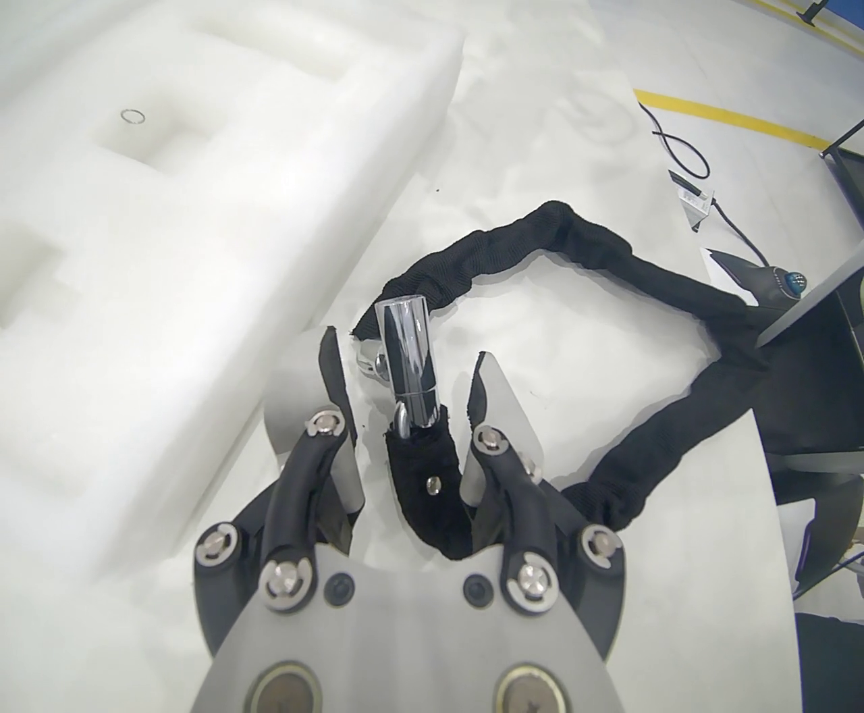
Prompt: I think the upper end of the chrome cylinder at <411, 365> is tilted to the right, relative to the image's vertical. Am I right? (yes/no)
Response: No.

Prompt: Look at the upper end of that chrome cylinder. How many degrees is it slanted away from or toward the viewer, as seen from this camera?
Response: 1° toward.

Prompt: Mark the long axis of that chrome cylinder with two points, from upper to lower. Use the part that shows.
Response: <400, 297> and <421, 434>

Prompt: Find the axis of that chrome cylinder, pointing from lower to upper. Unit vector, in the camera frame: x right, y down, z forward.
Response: [-0.16, -0.99, 0.00]

